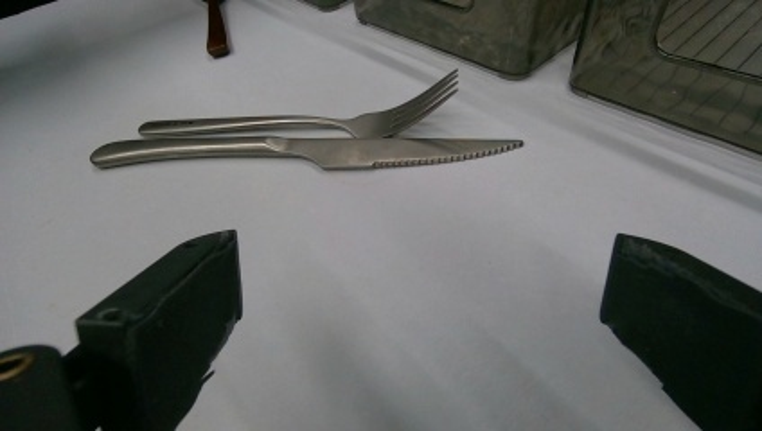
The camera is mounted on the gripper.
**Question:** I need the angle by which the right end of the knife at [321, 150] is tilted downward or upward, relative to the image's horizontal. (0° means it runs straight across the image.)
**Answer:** down by 1°

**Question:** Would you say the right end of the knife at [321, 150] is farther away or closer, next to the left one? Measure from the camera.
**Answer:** closer

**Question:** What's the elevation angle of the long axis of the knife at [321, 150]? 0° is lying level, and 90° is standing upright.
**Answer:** 1°

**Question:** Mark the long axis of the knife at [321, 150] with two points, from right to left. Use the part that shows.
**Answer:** [521, 153] and [89, 148]

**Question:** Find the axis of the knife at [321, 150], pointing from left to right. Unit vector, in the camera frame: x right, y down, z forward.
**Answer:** (0.98, 0.04, -0.18)

